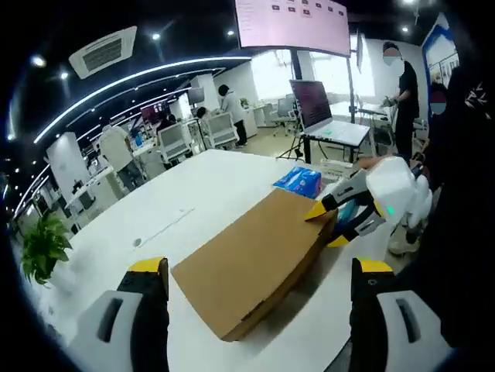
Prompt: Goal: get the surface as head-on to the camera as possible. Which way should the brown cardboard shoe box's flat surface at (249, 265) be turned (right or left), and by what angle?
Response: turn it right by 13°

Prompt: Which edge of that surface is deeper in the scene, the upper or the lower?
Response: upper

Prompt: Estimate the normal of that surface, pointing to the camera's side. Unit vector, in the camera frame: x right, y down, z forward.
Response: (-0.19, -0.83, -0.52)

